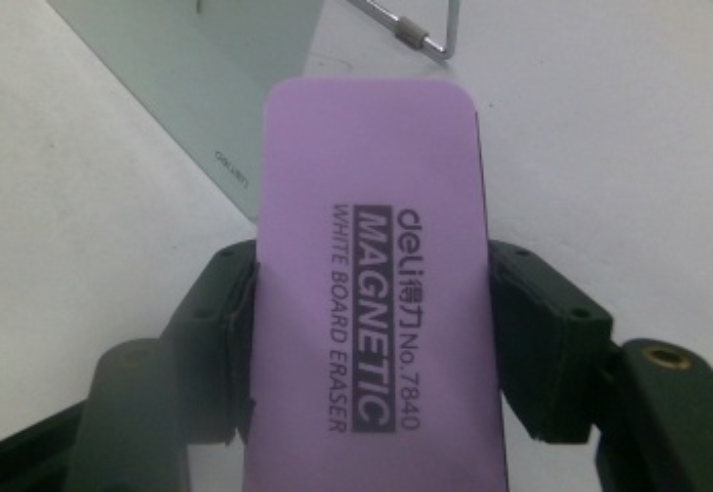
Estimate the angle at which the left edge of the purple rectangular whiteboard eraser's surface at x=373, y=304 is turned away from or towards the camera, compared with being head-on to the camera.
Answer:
4° towards
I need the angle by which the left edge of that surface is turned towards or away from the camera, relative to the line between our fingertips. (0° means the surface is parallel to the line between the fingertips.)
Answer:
2° away
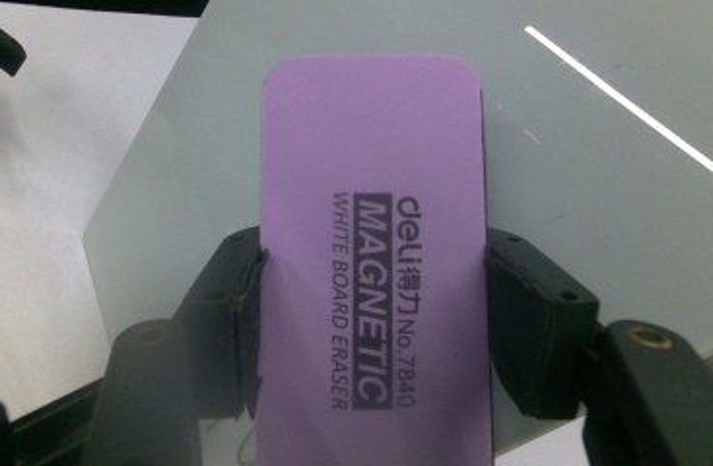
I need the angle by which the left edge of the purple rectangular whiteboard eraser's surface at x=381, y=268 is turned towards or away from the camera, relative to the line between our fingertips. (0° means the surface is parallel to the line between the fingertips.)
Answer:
5° away
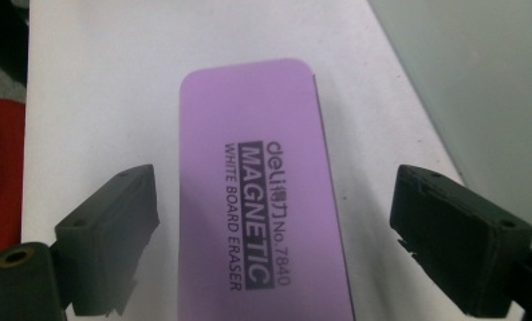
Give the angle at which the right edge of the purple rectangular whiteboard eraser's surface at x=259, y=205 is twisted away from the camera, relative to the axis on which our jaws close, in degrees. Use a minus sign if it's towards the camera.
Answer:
-7
